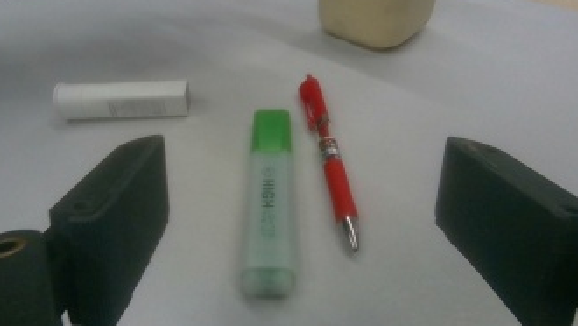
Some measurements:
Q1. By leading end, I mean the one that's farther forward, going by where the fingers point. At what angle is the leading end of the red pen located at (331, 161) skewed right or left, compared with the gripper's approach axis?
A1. 5° left.

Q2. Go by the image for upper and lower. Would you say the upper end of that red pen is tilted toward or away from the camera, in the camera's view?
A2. Away from the camera.

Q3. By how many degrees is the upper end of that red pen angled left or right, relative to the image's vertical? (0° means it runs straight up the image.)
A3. 17° left.

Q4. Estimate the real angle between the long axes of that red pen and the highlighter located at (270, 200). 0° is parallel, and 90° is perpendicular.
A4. 6°.

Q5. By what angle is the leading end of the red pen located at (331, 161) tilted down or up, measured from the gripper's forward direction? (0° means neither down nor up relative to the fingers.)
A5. 22° up.

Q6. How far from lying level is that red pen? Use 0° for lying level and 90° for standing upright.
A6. 1°.

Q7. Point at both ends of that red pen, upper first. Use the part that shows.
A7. (305, 76) and (358, 250)

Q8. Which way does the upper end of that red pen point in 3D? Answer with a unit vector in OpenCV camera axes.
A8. (-0.13, -0.70, 0.70)

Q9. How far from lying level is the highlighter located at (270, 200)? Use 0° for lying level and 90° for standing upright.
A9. 1°.

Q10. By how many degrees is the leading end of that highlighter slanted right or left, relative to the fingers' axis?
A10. 1° right.

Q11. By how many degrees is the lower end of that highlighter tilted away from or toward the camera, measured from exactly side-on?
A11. 42° toward the camera.

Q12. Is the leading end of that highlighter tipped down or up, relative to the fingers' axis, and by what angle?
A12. 22° up.

